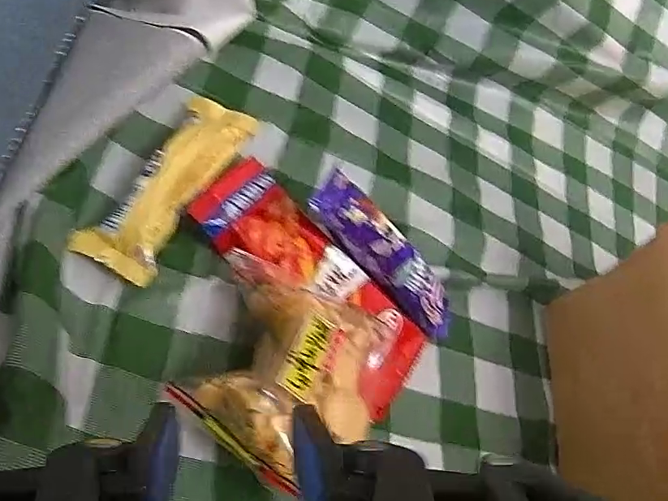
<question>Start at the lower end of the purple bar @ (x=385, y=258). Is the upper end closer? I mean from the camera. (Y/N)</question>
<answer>Y</answer>
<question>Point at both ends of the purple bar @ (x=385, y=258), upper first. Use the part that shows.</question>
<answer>(x=316, y=185) and (x=453, y=331)</answer>
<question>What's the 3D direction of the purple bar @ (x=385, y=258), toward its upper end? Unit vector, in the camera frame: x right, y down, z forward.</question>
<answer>x=-0.64, y=-0.64, z=-0.43</answer>
